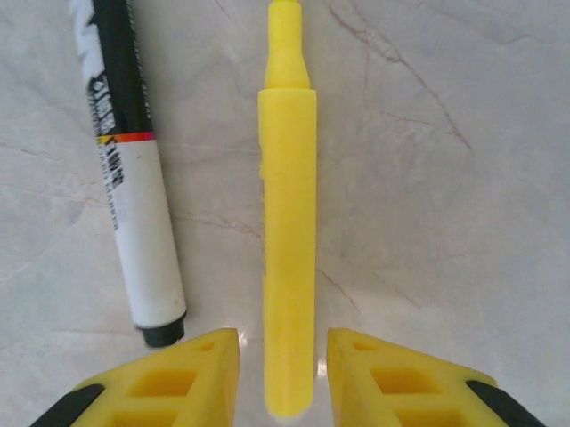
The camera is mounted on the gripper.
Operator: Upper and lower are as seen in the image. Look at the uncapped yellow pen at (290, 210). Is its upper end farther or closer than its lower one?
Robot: Closer
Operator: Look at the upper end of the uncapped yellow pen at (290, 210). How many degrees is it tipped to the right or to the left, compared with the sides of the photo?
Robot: 1 deg left
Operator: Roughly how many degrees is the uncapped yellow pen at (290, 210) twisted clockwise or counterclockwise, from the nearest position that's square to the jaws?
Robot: 1 deg CCW
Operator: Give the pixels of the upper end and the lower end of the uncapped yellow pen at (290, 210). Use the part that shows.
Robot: (286, 0) and (293, 417)
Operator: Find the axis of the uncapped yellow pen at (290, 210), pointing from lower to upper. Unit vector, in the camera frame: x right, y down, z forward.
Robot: (-0.02, -0.98, -0.22)
